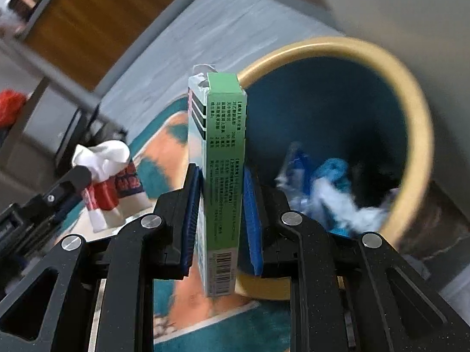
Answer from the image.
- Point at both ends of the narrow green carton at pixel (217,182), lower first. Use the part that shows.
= (218,296) and (218,66)
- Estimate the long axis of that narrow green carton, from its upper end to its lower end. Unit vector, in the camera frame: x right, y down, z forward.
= (-0.02, 0.90, 0.44)
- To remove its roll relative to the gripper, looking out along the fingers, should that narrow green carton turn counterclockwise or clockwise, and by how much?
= 0°
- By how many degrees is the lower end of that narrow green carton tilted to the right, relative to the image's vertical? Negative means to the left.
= 0
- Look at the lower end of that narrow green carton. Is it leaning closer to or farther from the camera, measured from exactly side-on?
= farther from the camera
